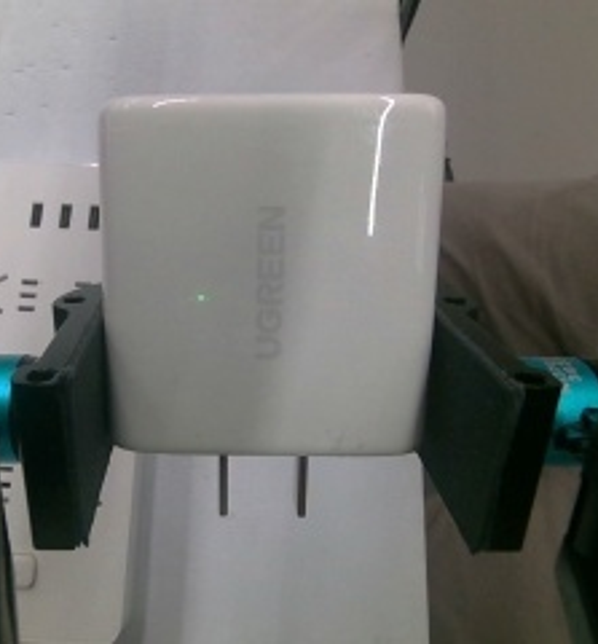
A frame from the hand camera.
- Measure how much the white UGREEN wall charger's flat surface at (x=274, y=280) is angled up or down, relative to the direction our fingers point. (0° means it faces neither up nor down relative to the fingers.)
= 5° up
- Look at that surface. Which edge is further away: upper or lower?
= Lower
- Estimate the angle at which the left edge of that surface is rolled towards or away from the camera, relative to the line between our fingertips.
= 3° away
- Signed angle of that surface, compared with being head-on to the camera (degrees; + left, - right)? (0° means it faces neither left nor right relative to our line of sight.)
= -4
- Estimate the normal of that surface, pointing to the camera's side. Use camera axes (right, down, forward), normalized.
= x=0.10, y=0.21, z=-0.97
